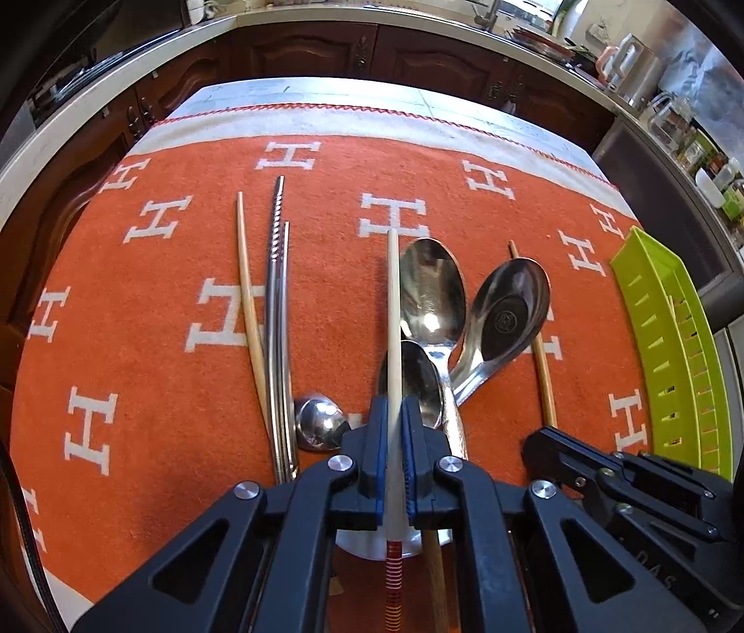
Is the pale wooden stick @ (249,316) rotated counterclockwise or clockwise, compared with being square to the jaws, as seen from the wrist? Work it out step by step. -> Ends: upper (240,191); lower (274,439)
Axis, lower to upper (right, down, forward): [-0.31, -0.86, 0.42]
Fingers: [0.04, -0.22, 0.97]
Result: Counterclockwise.
